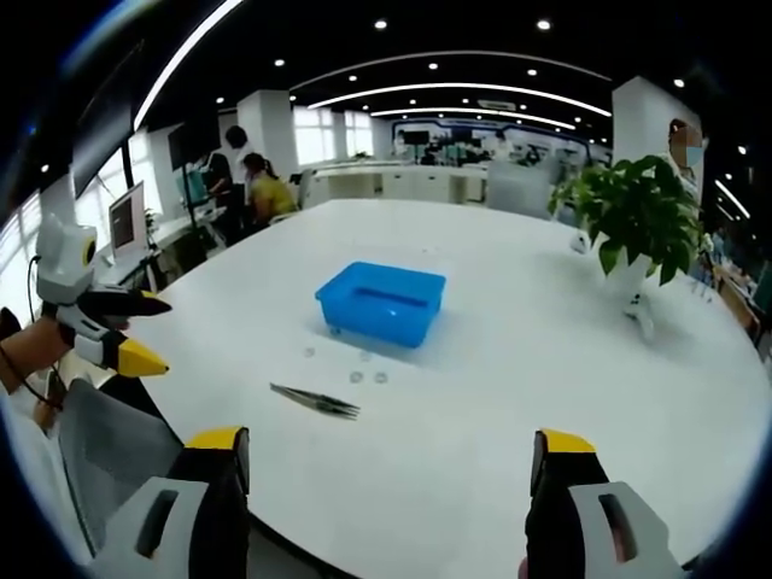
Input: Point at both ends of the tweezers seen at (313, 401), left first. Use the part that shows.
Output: (269, 386) and (358, 413)
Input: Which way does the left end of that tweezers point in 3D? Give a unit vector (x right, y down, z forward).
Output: x=-0.96, y=-0.10, z=0.27
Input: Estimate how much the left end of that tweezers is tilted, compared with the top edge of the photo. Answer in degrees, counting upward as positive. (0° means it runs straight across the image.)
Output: 17
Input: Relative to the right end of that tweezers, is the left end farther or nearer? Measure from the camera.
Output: Farther
